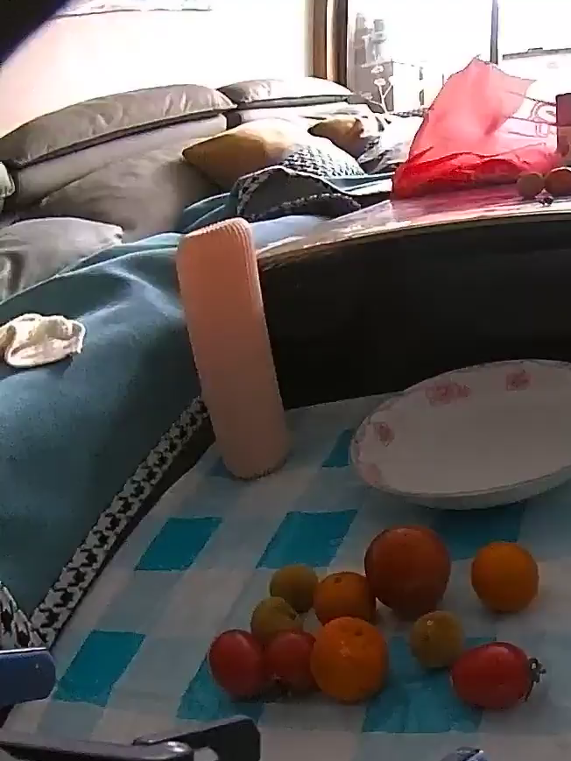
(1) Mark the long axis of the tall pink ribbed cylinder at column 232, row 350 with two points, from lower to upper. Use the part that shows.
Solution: column 262, row 474 and column 213, row 224
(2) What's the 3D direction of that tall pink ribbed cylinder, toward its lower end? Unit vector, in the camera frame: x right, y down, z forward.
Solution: (0.23, 0.92, 0.31)
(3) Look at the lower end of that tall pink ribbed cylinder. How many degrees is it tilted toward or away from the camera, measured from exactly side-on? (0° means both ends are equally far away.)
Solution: Away by 15°.
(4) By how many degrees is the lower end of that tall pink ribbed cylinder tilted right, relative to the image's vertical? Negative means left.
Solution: 11
